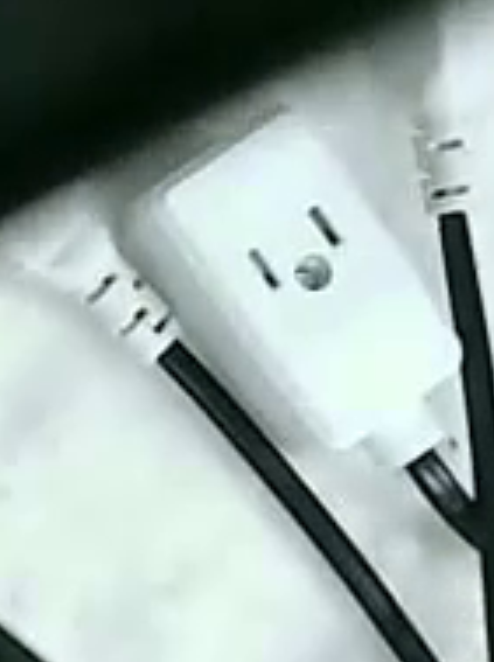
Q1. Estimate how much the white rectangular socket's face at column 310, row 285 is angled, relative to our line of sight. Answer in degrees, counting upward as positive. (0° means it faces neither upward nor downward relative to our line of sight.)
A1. 16

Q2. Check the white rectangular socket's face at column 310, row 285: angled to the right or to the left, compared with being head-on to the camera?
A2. right

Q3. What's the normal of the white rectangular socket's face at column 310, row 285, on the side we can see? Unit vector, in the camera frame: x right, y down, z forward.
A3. x=0.38, y=-0.22, z=-0.90

